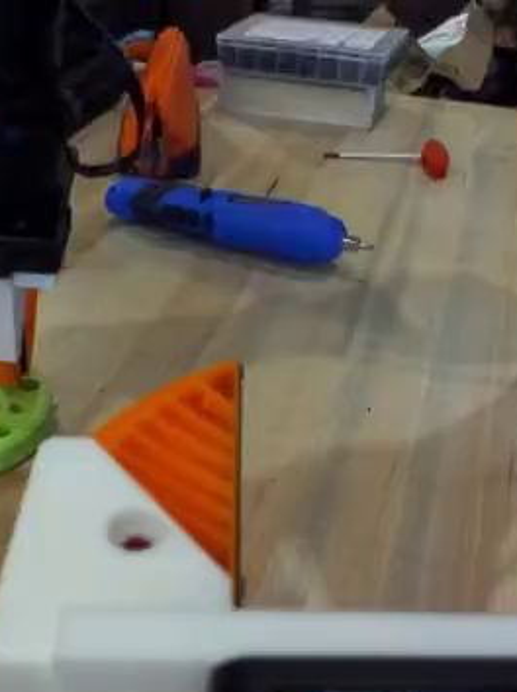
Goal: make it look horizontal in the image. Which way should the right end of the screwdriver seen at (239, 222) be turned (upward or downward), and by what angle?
Turn it 13 degrees upward.
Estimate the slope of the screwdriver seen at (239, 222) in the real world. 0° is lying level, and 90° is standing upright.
0 degrees.
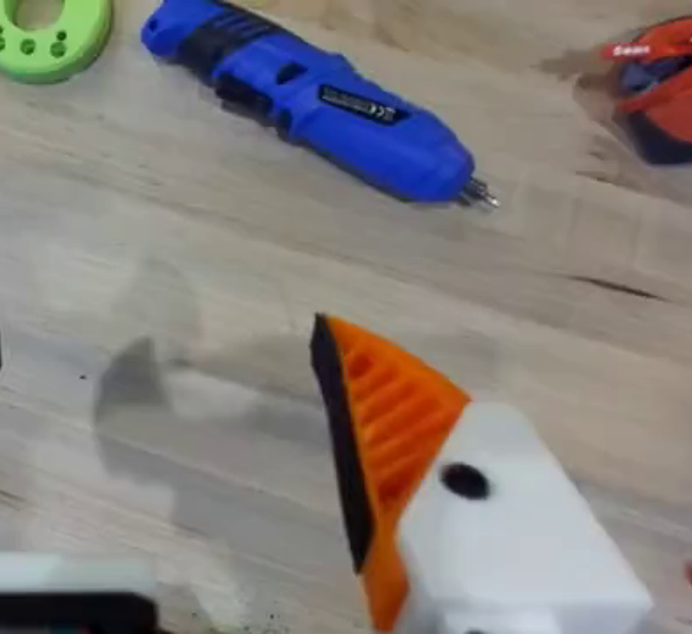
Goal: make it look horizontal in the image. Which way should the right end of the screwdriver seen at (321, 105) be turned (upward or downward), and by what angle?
Turn it 30 degrees upward.
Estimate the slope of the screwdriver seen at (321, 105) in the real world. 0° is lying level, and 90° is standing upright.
2 degrees.
